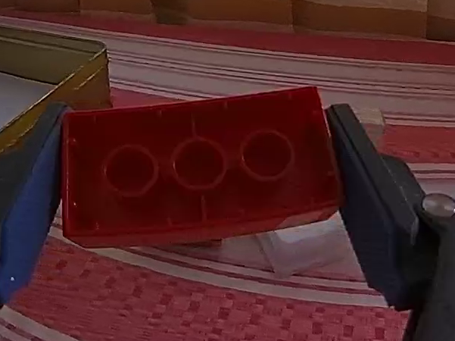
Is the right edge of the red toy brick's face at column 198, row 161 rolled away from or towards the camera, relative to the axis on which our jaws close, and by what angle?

Towards by 3 degrees.

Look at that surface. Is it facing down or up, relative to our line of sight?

Up.

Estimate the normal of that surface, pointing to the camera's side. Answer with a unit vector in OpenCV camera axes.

(0.02, -0.20, -0.98)

